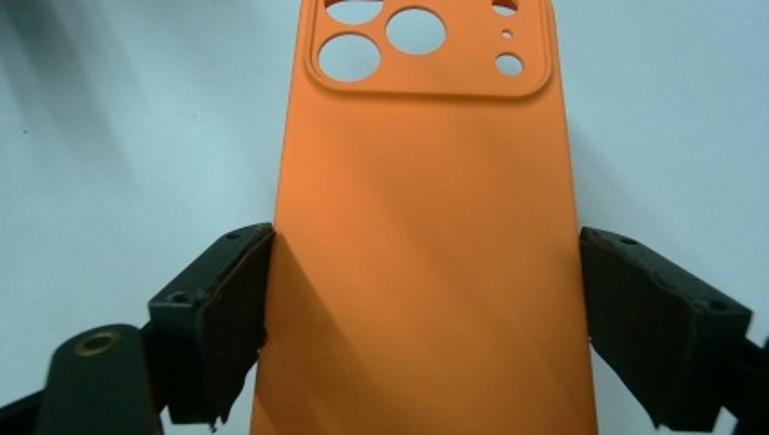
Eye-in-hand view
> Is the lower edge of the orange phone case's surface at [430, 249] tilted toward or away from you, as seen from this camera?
Toward.
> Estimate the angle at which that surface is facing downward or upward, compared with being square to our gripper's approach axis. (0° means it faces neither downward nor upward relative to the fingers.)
Up by 33°.
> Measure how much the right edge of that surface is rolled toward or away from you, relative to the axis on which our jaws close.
Toward by 2°.
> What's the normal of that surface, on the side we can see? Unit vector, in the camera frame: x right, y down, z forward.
[-0.03, -0.26, -0.96]
